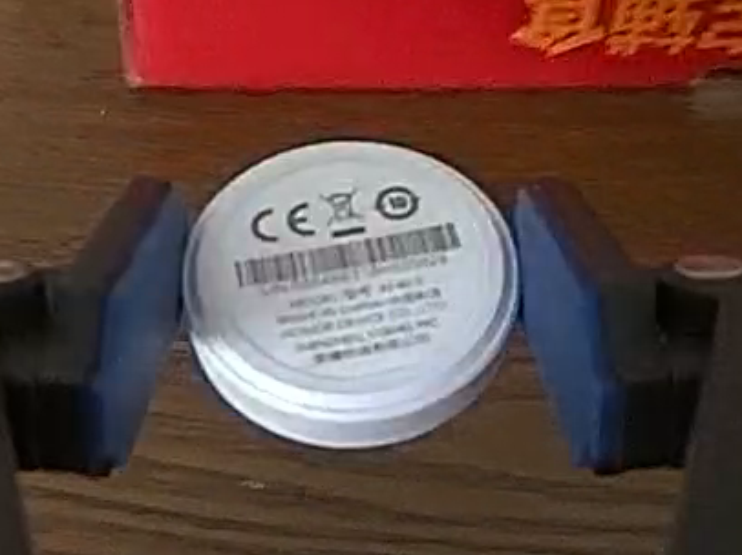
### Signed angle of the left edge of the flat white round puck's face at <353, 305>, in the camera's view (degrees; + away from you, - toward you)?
1

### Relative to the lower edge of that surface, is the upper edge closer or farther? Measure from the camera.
Farther

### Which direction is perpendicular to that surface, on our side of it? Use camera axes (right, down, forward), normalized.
[0.00, -0.56, -0.83]

